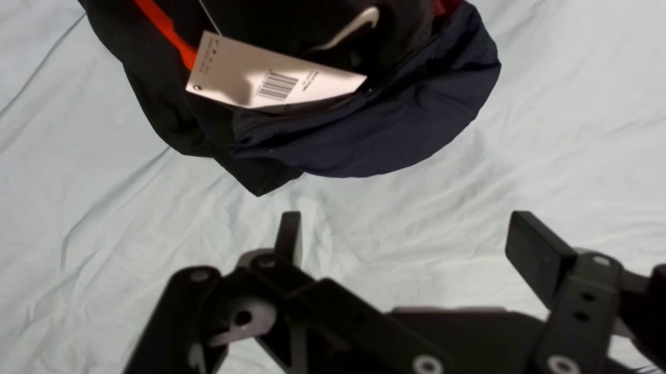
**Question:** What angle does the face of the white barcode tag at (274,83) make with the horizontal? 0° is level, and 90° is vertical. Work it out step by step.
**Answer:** Normal (right, down, forward): x=0.12, y=0.93, z=-0.36
Up: x=0.13, y=0.58, z=-0.80
Result: 33°.

